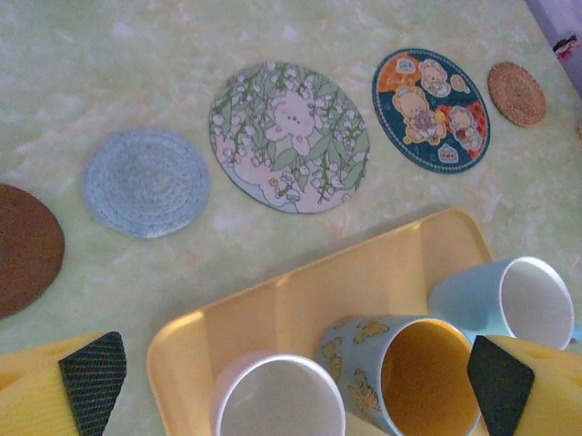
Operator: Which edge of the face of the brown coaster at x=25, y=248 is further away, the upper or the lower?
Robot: The upper edge.
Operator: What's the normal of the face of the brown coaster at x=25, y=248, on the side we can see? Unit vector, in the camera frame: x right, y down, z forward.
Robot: x=0.33, y=-0.25, z=-0.91
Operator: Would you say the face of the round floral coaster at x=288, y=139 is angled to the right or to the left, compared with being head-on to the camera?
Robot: To the right.
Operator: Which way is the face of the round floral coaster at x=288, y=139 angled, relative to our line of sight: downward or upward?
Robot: Upward.
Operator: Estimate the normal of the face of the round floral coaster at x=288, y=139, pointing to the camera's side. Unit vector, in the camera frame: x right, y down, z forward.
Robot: x=0.31, y=-0.26, z=-0.91
